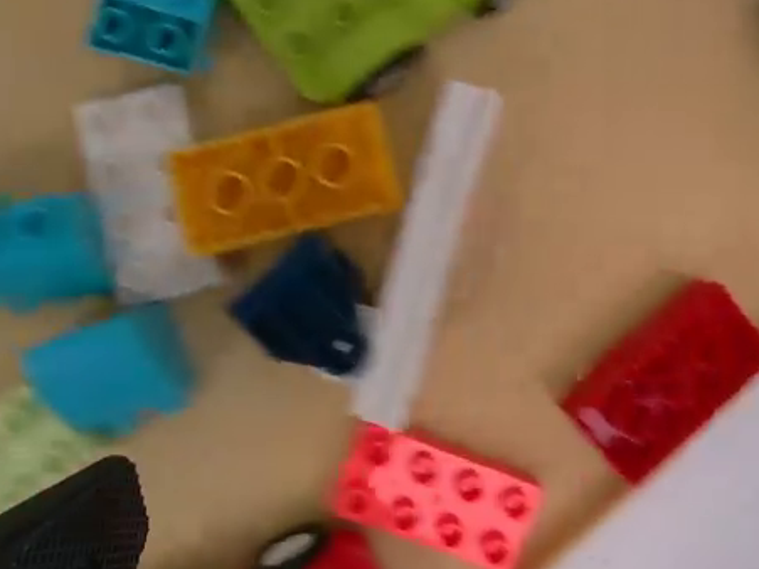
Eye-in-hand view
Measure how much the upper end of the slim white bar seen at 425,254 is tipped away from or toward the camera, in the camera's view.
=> 3 deg toward.
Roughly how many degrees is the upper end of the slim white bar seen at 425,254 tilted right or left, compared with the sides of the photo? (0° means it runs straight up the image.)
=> 15 deg right.
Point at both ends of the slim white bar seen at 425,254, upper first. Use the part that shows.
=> 472,84 and 379,425
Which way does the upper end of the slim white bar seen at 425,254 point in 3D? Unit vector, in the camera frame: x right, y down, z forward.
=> x=0.25, y=-0.96, z=-0.11
